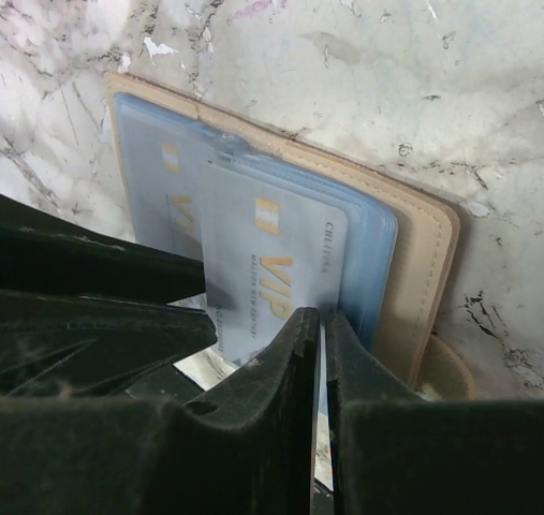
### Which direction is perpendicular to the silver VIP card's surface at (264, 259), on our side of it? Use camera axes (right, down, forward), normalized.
(-0.64, 0.41, -0.65)

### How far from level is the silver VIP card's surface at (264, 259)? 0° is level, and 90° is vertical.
6 degrees

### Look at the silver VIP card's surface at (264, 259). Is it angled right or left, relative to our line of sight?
left

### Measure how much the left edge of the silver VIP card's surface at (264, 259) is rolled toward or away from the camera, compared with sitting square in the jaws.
33 degrees away

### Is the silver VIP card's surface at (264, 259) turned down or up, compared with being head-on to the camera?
down

